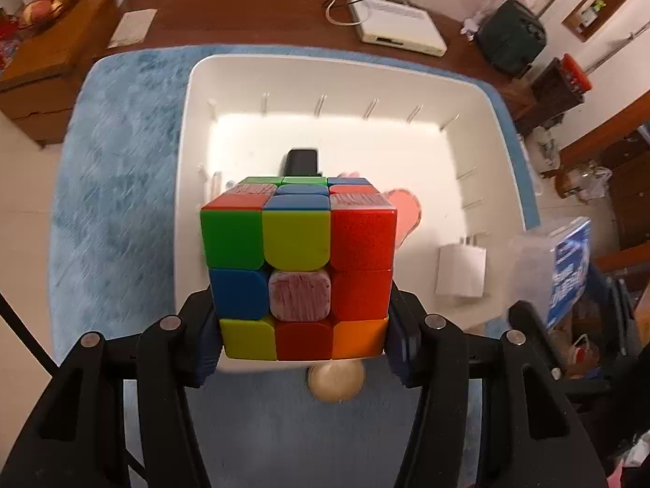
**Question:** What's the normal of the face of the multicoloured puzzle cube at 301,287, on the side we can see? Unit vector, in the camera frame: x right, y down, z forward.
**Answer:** [0.06, 0.36, -0.93]

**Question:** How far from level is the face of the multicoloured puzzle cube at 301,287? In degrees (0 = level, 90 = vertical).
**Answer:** 31°

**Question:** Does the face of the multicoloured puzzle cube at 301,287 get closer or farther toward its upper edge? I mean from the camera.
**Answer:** Closer

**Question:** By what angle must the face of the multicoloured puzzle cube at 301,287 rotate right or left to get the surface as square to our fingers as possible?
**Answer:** Turn it right by 2°

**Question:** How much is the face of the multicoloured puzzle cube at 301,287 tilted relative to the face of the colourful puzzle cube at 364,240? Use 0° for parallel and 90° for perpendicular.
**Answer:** 1°

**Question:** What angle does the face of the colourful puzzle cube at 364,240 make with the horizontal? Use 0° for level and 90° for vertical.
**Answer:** 31°

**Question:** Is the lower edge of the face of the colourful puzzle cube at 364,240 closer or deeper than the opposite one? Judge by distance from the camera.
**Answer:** Deeper

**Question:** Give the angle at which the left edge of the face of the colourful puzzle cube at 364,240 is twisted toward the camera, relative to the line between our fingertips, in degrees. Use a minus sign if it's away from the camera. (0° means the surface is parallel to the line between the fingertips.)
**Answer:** -2

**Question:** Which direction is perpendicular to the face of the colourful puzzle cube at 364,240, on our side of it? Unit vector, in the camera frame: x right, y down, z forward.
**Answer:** [0.07, 0.38, -0.92]

